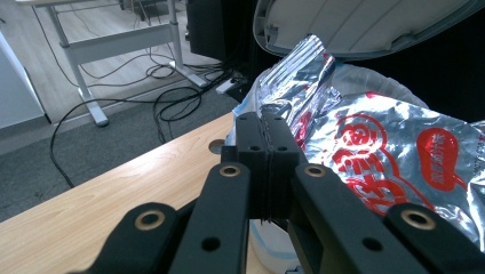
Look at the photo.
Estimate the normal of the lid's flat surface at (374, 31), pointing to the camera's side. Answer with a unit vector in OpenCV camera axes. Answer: x=-0.08, y=0.99, z=-0.12
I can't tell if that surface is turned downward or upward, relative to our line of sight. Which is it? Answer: downward
